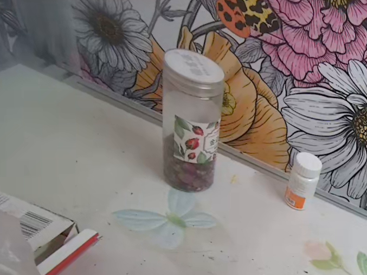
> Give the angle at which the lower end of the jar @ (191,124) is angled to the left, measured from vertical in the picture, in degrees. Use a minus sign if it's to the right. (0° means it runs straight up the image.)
2
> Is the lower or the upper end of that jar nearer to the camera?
Upper
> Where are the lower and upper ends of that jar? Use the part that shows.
(188,191) and (194,52)
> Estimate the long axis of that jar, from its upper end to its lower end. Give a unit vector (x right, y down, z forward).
(-0.10, 0.84, 0.53)
